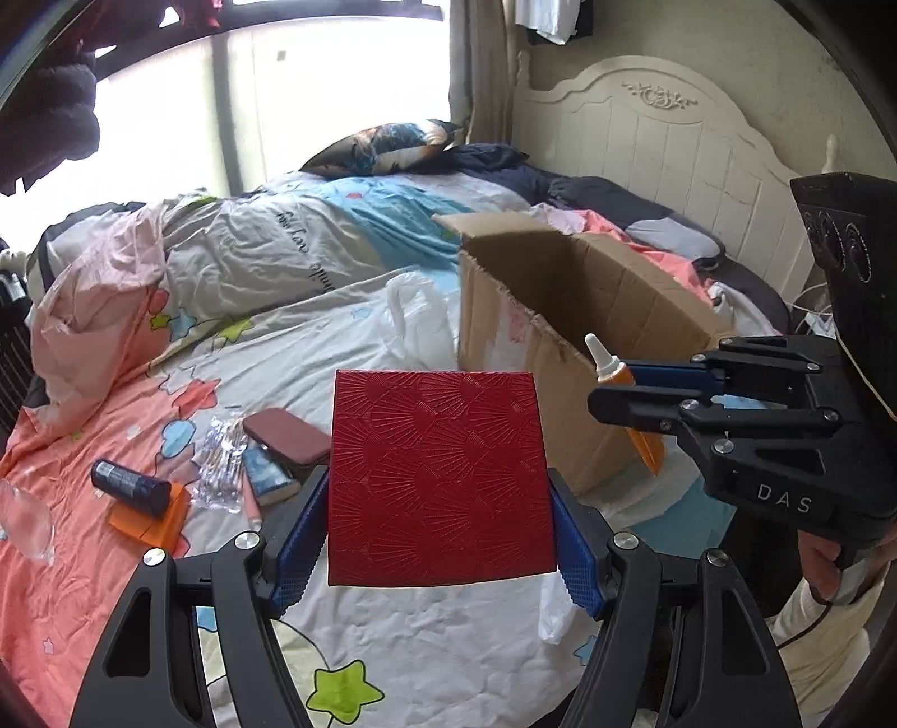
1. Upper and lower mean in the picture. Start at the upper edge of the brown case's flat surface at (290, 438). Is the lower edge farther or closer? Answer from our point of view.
Closer
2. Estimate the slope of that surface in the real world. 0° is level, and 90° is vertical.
25°
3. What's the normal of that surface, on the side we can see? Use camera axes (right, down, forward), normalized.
x=0.22, y=-0.92, z=-0.32
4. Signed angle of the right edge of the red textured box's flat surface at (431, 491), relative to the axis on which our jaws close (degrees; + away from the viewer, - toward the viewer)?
5
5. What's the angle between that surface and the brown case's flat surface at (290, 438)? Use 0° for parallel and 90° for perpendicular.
42°
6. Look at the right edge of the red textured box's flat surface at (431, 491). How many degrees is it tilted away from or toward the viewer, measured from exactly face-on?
6° away
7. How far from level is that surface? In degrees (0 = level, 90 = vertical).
20°
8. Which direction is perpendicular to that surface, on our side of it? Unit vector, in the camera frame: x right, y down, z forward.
x=0.14, y=-0.48, z=-0.87
